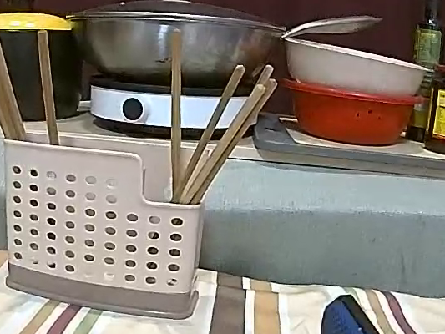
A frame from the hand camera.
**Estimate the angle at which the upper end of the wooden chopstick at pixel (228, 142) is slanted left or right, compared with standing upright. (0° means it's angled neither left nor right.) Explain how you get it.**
Ends: upper (271, 80); lower (185, 204)
Axis, lower to upper (right, down, forward): [0.47, -0.65, -0.60]
Up: [0.09, -0.98, -0.19]
Result: right by 27°

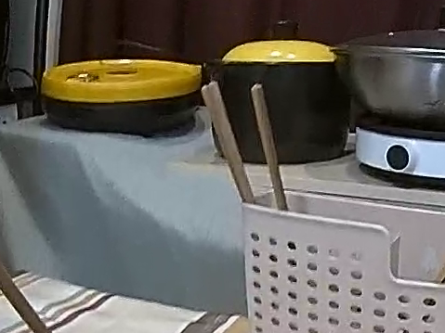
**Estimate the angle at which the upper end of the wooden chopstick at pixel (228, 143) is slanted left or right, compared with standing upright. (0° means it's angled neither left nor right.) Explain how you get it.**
Ends: upper (207, 82); lower (250, 205)
Axis, lower to upper (right, down, forward): [-0.34, -0.91, -0.25]
Up: [-0.01, -0.99, -0.17]
Result: left by 20°

